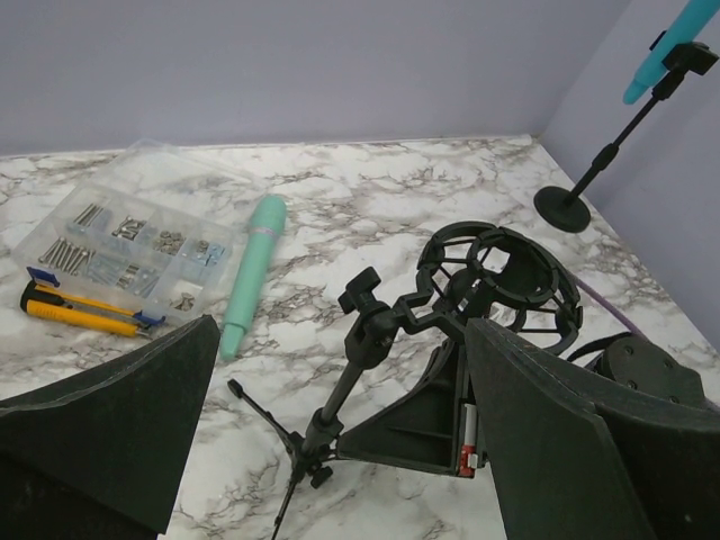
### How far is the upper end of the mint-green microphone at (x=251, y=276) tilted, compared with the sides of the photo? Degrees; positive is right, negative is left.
17

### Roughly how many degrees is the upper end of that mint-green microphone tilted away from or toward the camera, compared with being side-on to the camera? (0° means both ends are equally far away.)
33° away from the camera

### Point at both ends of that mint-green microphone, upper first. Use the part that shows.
(x=275, y=195) and (x=226, y=360)

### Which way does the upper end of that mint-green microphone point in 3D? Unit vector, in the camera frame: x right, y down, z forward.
x=0.11, y=-0.81, z=0.58

